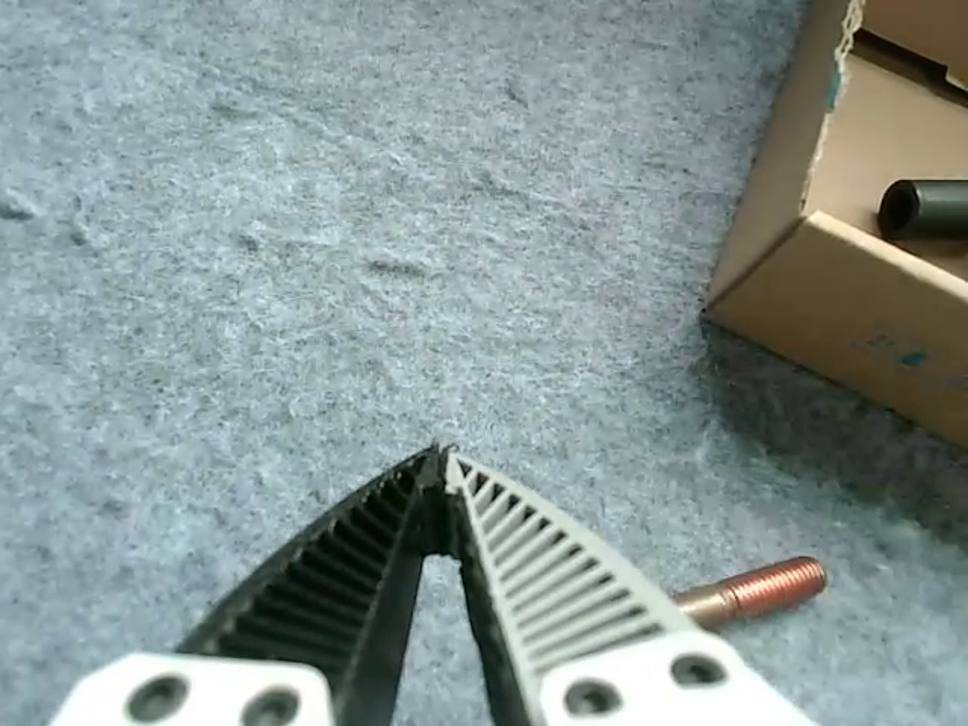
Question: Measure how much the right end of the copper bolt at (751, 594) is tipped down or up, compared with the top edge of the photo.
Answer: up by 16°

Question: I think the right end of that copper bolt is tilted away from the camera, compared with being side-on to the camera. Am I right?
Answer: yes

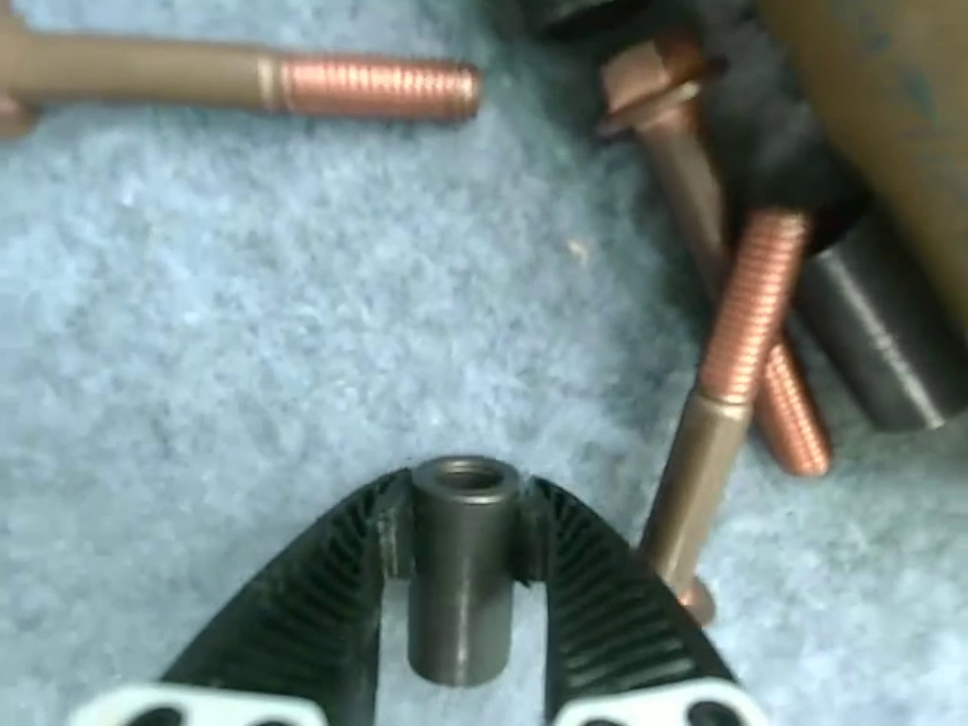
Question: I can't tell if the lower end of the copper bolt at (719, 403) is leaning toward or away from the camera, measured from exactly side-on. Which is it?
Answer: away

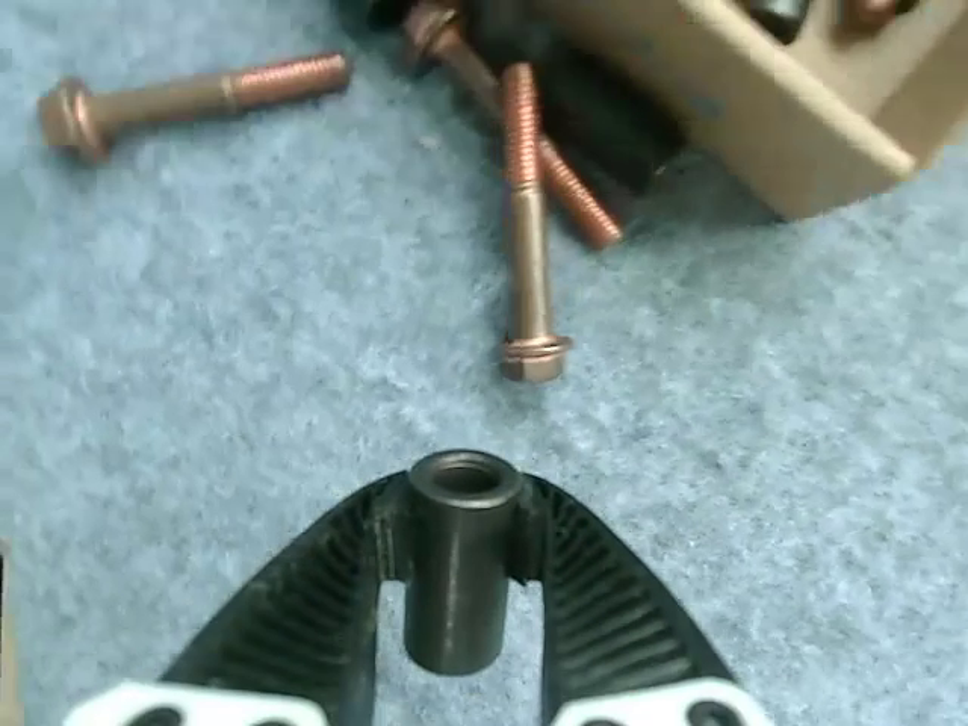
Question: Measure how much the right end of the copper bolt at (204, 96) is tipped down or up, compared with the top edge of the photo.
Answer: up by 11°

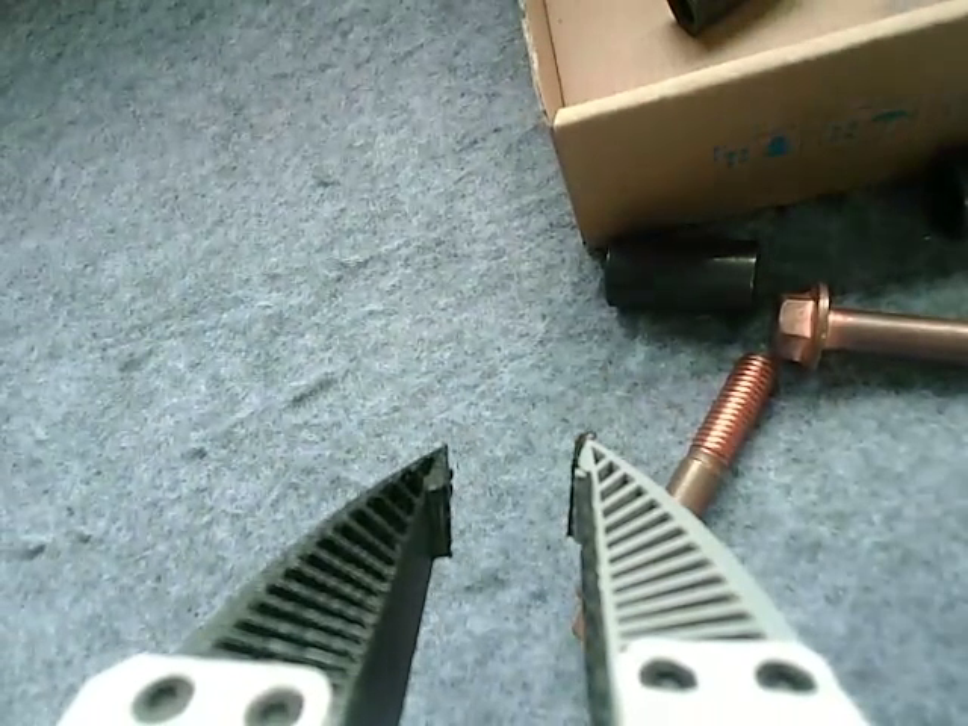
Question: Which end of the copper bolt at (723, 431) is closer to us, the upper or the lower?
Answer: lower

